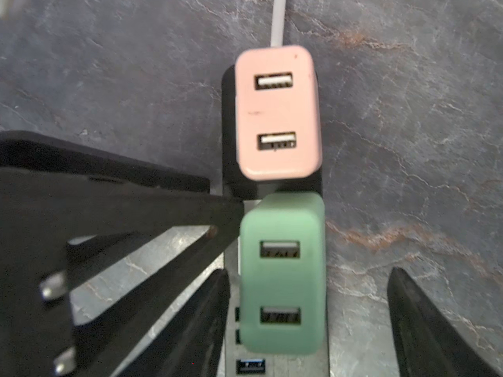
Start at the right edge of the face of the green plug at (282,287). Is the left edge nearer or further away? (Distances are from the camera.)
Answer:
further away
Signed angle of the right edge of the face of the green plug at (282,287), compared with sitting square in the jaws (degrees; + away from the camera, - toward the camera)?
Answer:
-4
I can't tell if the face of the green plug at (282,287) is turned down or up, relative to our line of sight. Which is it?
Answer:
down
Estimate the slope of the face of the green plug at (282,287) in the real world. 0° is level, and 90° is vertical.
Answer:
2 degrees
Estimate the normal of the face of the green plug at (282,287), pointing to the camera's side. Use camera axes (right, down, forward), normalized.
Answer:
[-0.26, 0.10, -0.96]
